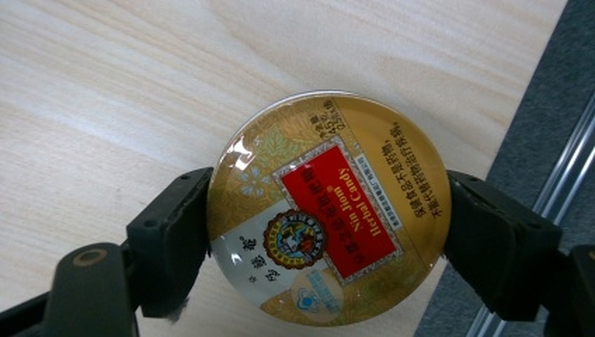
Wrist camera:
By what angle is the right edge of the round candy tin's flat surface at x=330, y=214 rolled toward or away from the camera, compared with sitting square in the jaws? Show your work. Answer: Normal (right, down, forward): [0.05, 0.18, -0.98]
Line between the fingertips: [1.00, 0.01, 0.01]
Result: 2° away.
